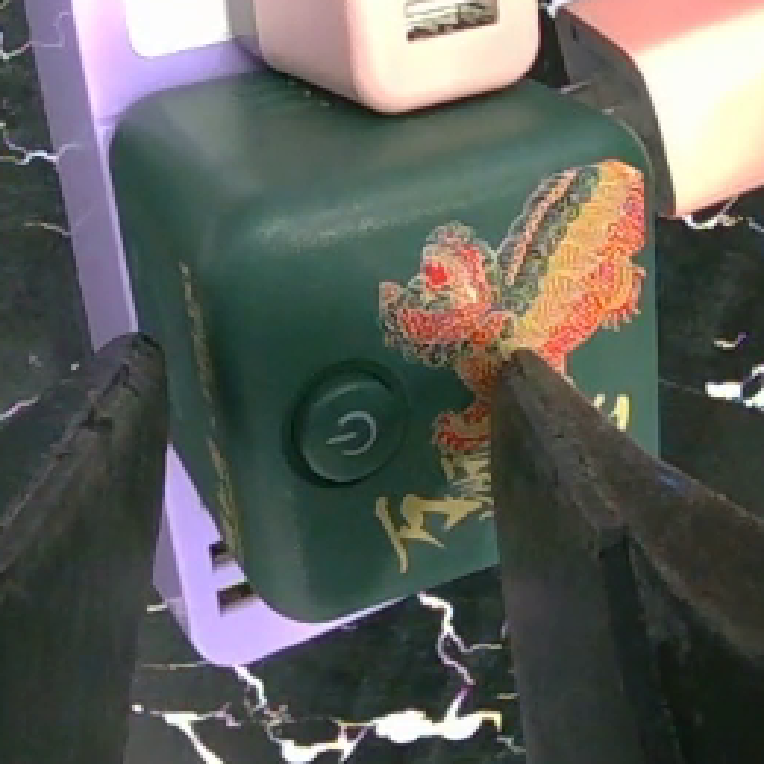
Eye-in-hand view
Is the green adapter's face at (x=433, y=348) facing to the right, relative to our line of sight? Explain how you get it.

Normal (right, down, forward): x=0.38, y=0.39, z=-0.84
Result: yes

